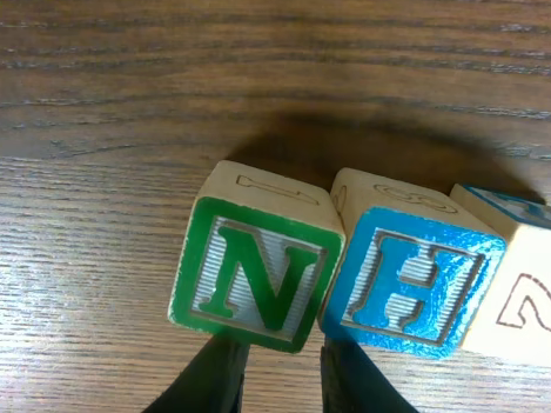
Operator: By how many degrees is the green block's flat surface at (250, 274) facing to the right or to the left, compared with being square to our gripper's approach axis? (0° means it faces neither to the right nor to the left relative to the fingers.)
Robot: 0°
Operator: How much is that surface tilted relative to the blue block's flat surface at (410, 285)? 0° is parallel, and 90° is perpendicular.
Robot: 2°
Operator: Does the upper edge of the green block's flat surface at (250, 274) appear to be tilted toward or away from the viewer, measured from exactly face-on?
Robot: toward the viewer
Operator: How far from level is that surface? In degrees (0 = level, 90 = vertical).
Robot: 1°
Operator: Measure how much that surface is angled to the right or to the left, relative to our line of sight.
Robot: 5° to the left
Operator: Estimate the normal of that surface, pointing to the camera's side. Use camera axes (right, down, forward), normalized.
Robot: [-0.03, 0.31, -0.95]
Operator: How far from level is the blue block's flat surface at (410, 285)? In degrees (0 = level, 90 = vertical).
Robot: 3°
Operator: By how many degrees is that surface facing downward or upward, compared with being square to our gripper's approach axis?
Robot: 9° upward
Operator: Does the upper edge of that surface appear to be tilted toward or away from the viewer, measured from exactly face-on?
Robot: toward the viewer
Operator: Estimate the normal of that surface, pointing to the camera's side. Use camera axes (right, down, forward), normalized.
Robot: [-0.01, 0.28, -0.96]
